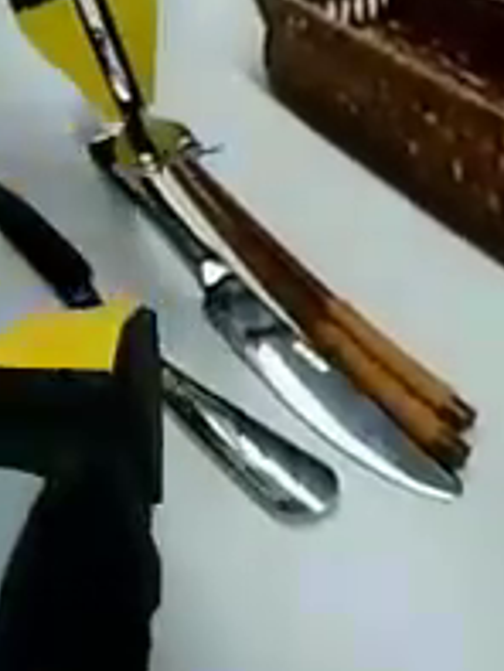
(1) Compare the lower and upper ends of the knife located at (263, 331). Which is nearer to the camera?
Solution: The lower end.
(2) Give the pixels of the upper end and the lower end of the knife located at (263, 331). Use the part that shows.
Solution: (103, 133) and (443, 509)
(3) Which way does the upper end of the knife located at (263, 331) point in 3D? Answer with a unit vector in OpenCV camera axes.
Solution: x=-0.49, y=-0.58, z=0.65
